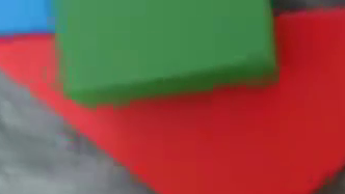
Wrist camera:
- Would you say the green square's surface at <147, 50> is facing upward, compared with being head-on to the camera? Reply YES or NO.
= YES
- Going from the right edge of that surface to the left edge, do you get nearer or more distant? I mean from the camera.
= more distant
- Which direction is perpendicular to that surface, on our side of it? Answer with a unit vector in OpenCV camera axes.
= [-0.24, -0.07, -0.97]
